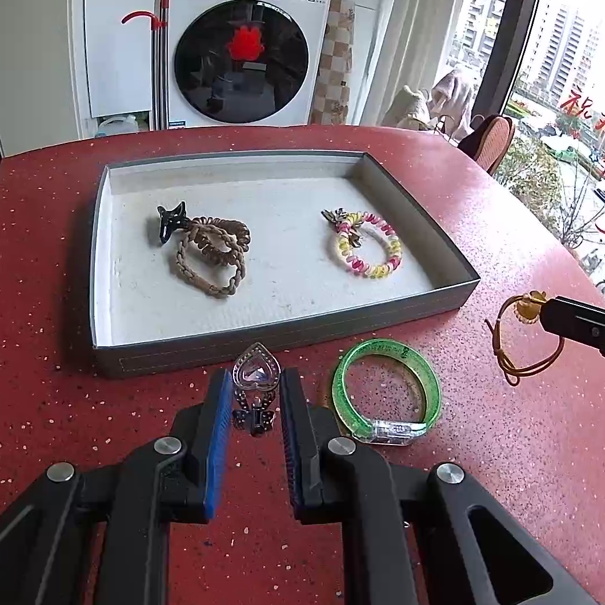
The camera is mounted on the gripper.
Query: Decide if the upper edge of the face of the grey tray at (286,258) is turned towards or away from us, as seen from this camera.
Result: away
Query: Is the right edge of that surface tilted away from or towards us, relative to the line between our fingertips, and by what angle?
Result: 5 degrees away
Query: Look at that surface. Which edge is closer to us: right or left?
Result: left
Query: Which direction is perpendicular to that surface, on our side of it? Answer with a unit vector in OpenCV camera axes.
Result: x=0.19, y=-0.63, z=-0.75
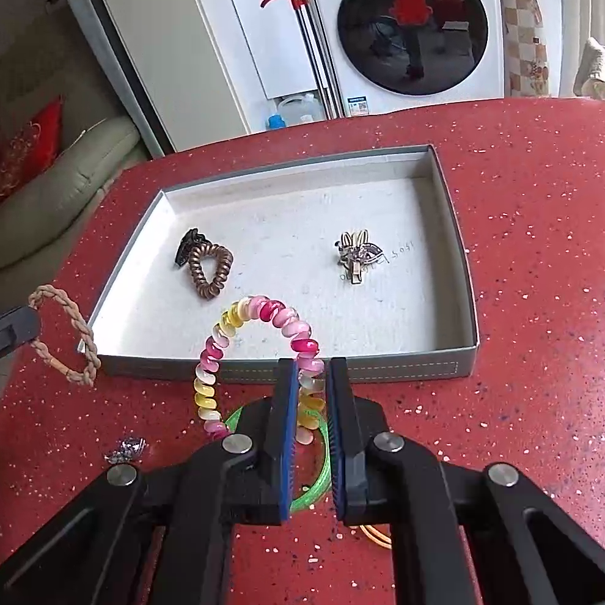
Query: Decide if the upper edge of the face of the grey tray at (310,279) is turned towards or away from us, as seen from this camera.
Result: away
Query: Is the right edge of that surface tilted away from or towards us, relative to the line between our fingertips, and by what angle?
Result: 15 degrees towards
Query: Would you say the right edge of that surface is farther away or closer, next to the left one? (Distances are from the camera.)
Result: closer
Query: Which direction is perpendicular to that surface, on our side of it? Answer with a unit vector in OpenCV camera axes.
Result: x=-0.27, y=-0.59, z=-0.77
